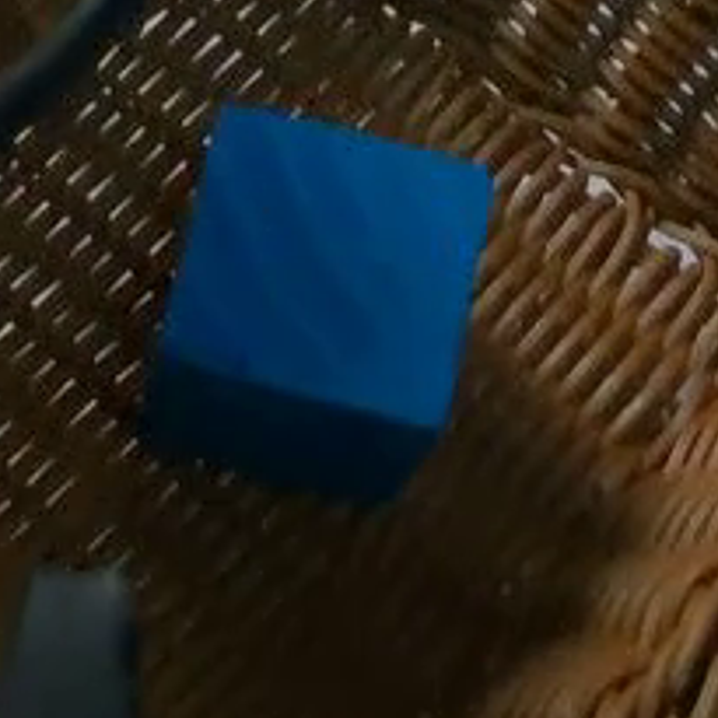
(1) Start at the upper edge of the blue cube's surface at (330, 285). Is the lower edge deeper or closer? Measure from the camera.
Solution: Closer
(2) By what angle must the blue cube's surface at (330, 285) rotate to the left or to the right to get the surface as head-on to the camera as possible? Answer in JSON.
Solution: {"turn": "left", "degrees": 6}
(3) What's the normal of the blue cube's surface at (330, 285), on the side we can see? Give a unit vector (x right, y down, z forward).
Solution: x=0.11, y=-0.35, z=-0.93
